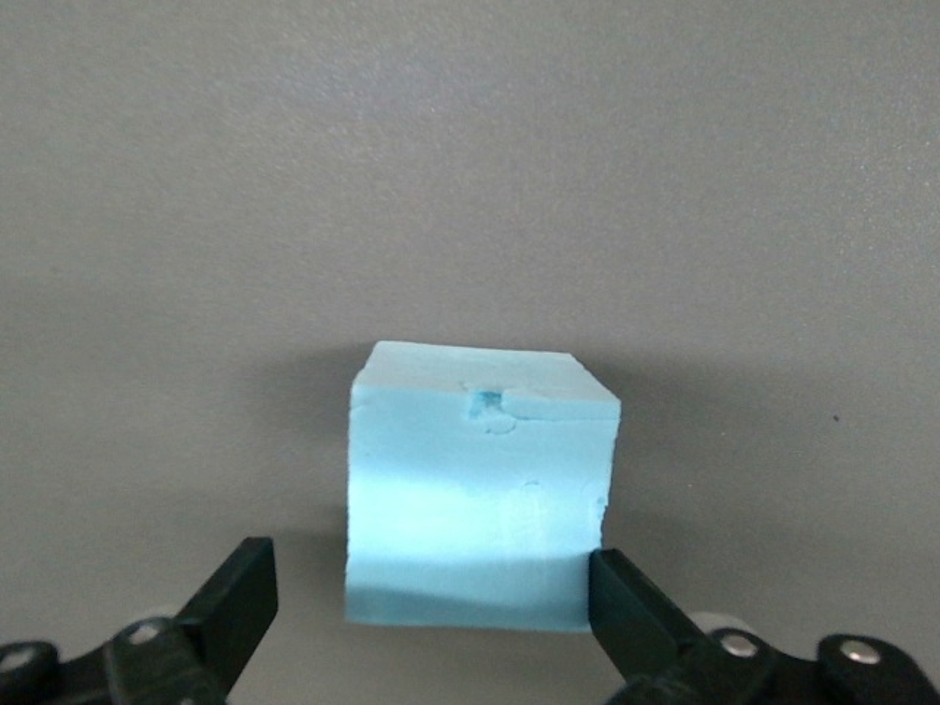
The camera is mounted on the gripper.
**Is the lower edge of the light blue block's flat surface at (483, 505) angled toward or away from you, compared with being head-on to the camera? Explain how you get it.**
Normal (right, down, forward): [0.01, 0.17, -0.99]
Result: away from me

